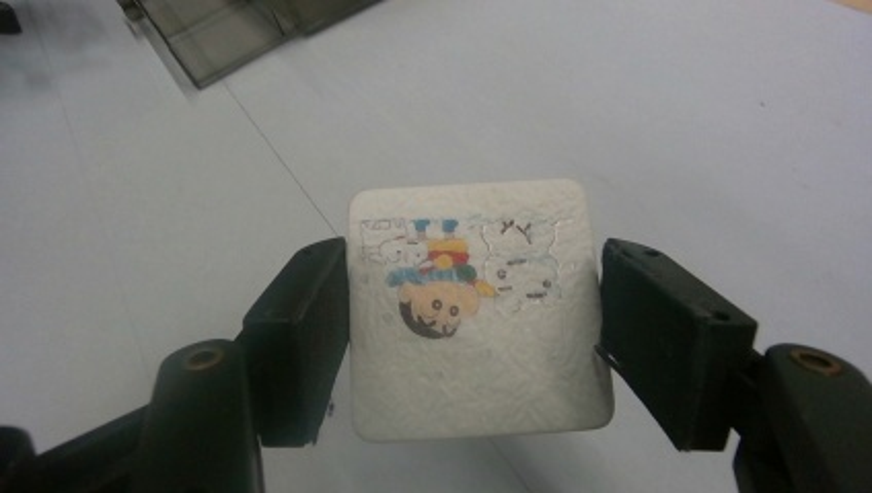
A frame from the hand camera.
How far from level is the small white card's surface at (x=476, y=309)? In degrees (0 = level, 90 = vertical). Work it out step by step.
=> Normal (right, down, forward): x=0.00, y=-0.20, z=-0.98
Up: x=-0.12, y=-0.53, z=-0.84
Result: 22 degrees.
